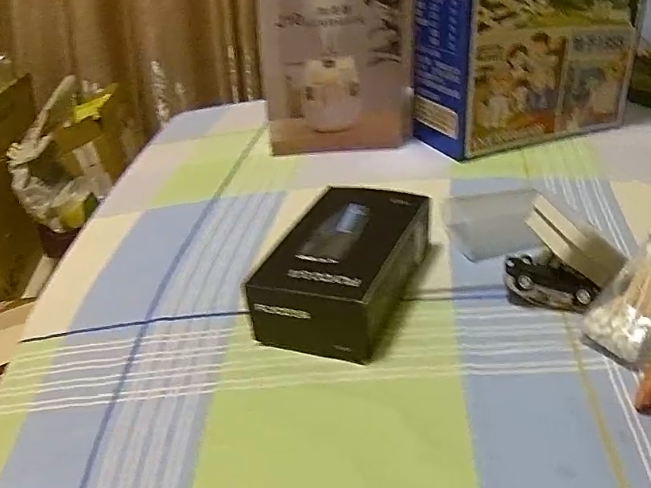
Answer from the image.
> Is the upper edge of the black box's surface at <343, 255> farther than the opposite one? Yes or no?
yes
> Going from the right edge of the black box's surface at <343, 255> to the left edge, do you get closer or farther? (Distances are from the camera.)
farther
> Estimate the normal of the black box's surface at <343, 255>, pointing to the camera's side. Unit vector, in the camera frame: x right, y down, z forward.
x=-0.11, y=-0.84, z=-0.54
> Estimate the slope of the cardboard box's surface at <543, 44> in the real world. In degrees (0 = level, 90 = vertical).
90°
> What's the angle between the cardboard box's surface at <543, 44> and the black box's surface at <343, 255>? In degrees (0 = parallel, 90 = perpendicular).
88°
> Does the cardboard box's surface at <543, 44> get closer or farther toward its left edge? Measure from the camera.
closer
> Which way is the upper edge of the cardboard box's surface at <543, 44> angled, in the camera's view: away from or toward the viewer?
toward the viewer
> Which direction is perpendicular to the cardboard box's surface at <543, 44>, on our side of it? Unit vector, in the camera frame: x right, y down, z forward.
x=0.42, y=0.42, z=-0.81
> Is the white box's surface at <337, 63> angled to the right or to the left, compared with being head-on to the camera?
to the left
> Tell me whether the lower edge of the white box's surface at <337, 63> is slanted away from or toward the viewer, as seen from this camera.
away from the viewer
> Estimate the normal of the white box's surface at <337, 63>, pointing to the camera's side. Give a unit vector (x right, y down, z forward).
x=-0.14, y=0.53, z=-0.83
